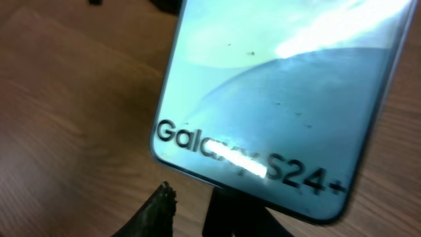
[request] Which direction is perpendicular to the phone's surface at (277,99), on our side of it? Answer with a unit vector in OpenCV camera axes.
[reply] x=-0.32, y=-0.06, z=-0.95
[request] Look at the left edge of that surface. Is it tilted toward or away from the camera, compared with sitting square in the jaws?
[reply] Away
